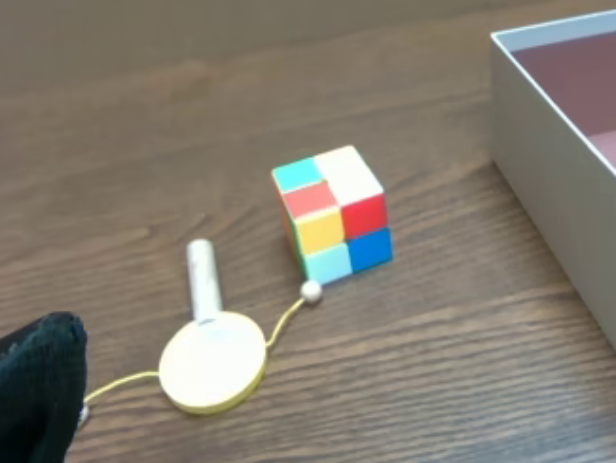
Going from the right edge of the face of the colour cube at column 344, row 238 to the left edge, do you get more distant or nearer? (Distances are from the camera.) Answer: nearer
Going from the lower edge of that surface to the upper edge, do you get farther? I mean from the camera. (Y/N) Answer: N
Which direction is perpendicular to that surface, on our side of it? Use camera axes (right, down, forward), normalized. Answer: [0.28, 0.61, -0.74]
